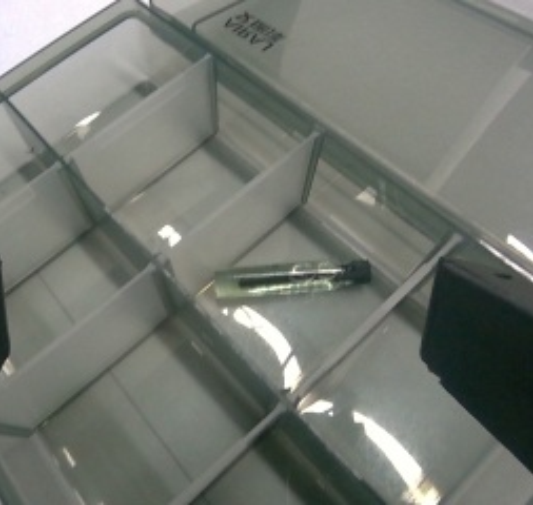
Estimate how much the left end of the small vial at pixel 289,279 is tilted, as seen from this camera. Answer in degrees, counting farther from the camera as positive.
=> -7
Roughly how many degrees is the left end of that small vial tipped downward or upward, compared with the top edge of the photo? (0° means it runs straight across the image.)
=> down by 4°
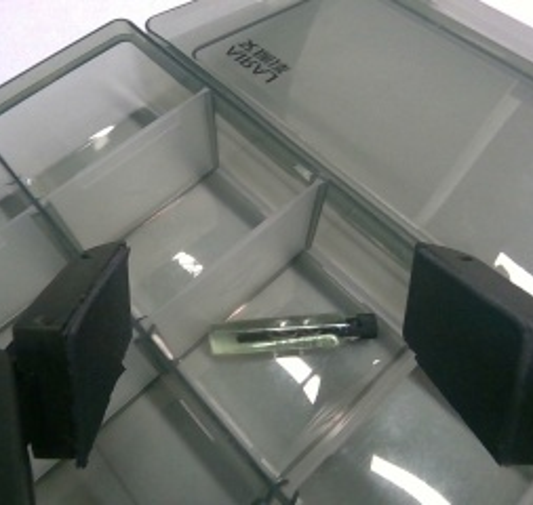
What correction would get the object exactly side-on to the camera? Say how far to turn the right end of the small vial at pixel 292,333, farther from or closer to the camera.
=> turn it closer to the camera by 8°
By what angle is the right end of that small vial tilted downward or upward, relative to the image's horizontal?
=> up by 5°
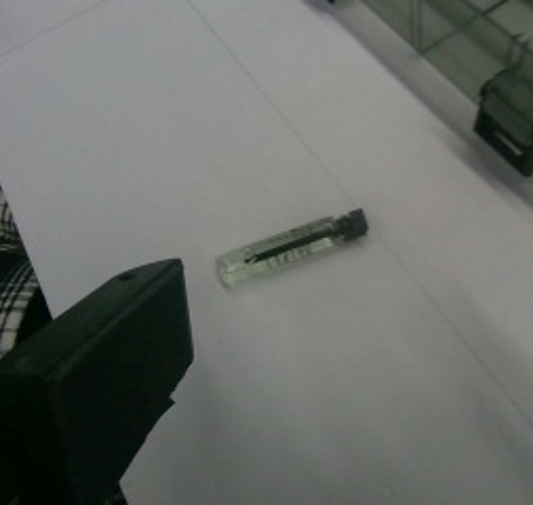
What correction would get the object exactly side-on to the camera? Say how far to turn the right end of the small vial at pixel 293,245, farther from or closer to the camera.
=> turn it farther from the camera by 7°
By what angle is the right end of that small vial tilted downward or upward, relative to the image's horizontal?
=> up by 19°
